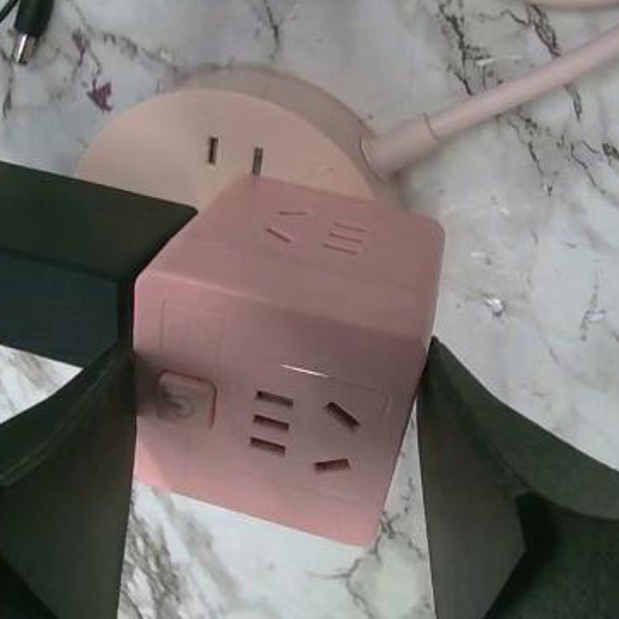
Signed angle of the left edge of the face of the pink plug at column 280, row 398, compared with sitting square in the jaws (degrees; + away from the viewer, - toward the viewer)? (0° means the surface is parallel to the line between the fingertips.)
12

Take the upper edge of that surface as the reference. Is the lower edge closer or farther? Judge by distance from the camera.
farther

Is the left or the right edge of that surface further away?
the left edge

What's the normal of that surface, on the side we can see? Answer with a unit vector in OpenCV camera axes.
x=-0.20, y=0.43, z=-0.88

